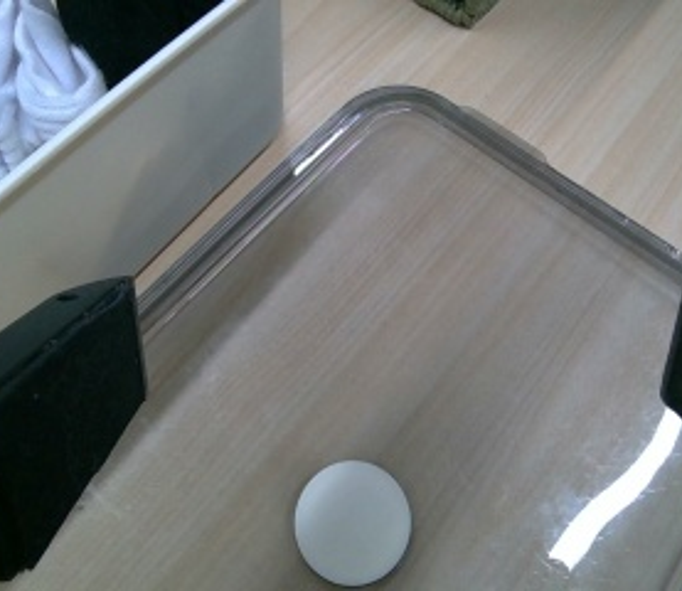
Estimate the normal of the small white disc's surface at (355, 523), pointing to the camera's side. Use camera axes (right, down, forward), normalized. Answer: x=-0.03, y=-0.35, z=-0.94
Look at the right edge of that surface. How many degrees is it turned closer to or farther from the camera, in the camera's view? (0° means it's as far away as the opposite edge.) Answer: 0 degrees
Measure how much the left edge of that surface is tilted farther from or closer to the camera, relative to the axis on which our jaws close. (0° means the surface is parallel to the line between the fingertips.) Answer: 1 degree closer to the camera
